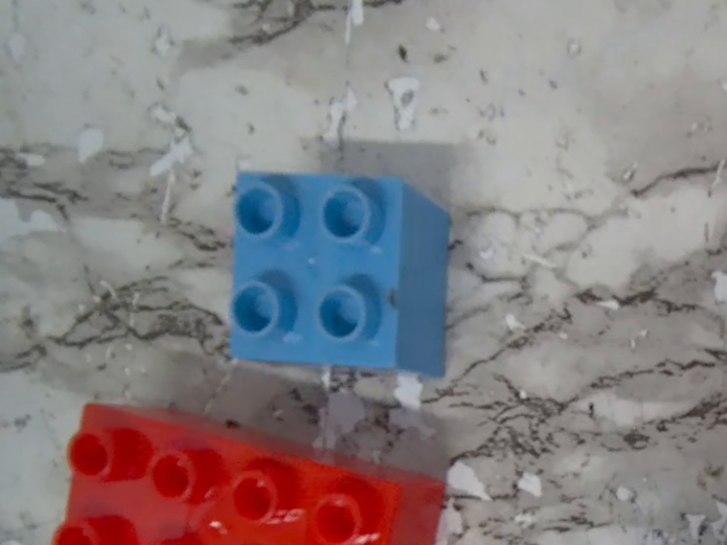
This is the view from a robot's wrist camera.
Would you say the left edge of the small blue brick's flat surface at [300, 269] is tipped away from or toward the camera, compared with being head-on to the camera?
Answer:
away
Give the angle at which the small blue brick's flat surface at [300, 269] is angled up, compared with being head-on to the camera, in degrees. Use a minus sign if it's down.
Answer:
14
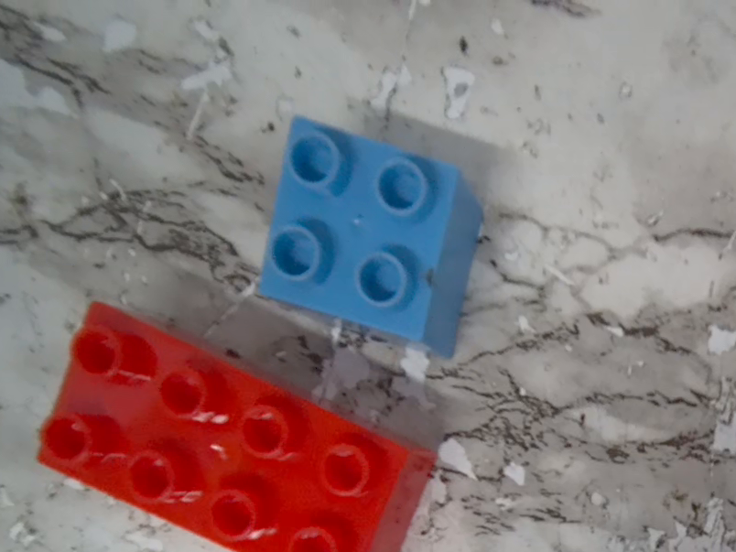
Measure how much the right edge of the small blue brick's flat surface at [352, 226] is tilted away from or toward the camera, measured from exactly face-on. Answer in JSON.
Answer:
{"direction": "toward", "degrees": 24}
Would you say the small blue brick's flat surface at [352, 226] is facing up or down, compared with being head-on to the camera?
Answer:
up
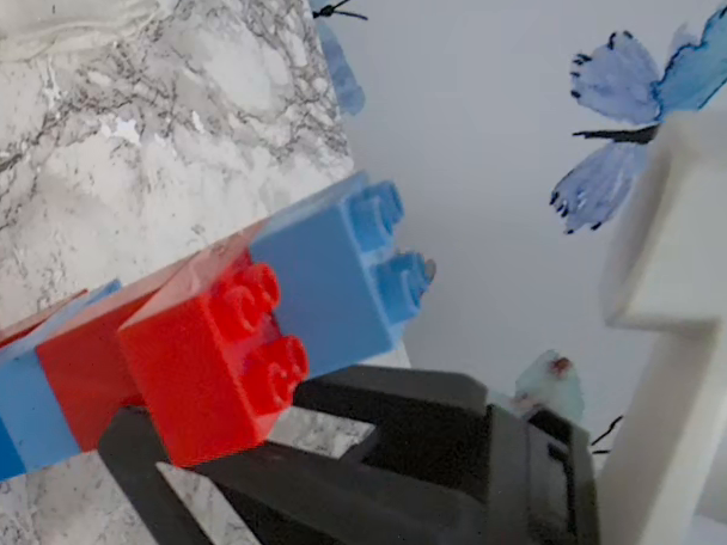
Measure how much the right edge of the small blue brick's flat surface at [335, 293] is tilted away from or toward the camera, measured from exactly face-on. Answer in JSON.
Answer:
{"direction": "toward", "degrees": 3}
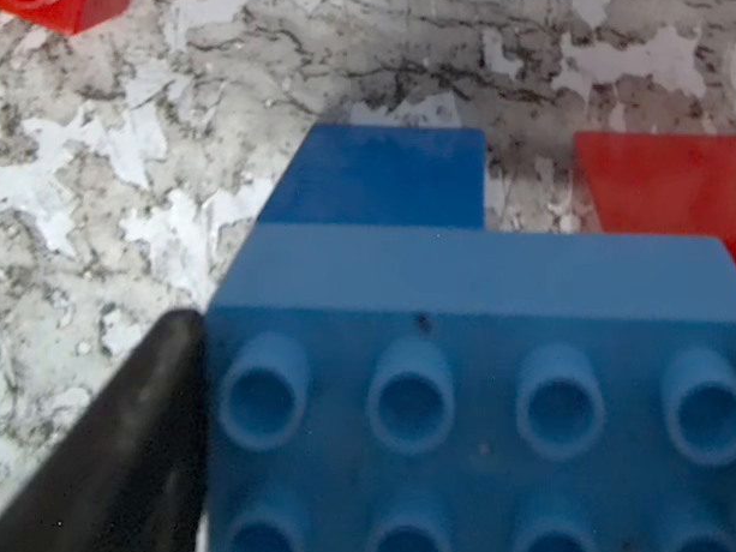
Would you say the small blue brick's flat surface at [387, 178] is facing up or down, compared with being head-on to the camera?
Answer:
up
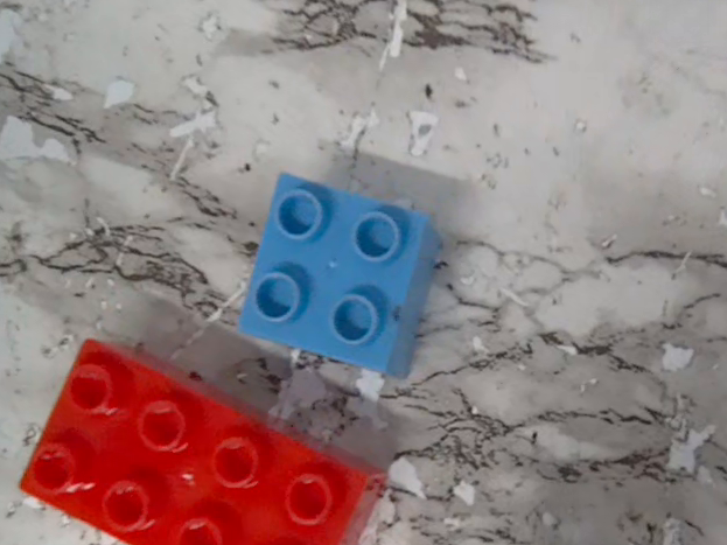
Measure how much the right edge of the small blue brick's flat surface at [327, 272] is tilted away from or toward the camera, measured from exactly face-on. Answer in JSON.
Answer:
{"direction": "toward", "degrees": 17}
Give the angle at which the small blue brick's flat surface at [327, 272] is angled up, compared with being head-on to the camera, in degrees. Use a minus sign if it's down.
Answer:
11
